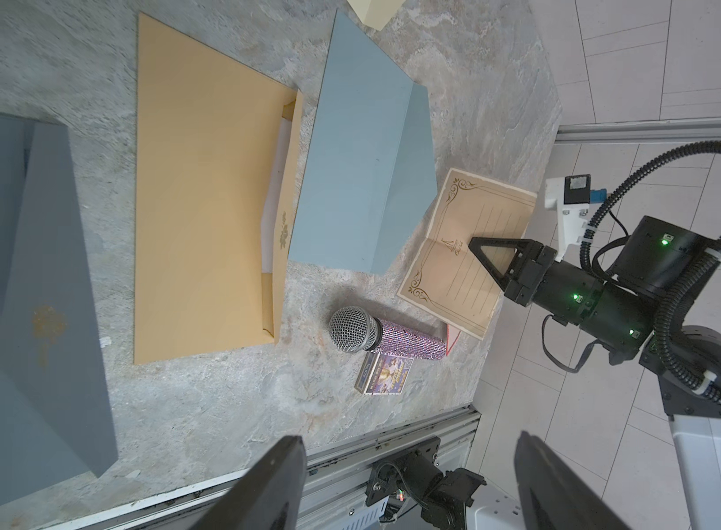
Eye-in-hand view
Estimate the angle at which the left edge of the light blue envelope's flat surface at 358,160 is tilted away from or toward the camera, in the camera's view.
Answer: 37 degrees toward the camera
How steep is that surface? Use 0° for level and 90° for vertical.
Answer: 1 degree
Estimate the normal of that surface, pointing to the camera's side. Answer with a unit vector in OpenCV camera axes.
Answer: (0.60, 0.24, -0.76)
